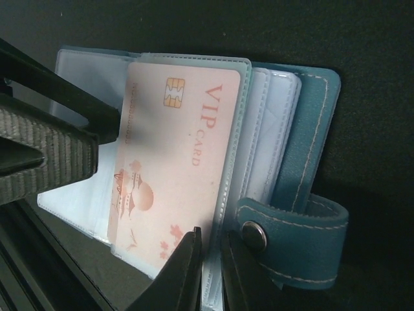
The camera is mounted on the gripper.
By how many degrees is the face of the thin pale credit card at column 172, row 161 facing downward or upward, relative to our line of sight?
2 degrees downward
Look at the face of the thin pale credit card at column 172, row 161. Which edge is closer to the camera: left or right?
the right edge
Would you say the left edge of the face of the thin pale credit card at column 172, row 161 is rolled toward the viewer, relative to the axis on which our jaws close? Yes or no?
no
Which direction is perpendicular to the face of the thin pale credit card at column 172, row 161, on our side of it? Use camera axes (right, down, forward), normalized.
(-0.50, 0.01, -0.86)
